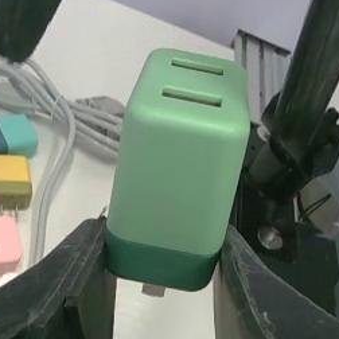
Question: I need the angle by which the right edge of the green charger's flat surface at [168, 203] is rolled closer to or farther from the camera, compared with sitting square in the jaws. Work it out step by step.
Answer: Normal (right, down, forward): x=-0.13, y=0.49, z=-0.86
Line between the fingertips: x=1.00, y=0.01, z=-0.03
Result: closer by 5 deg

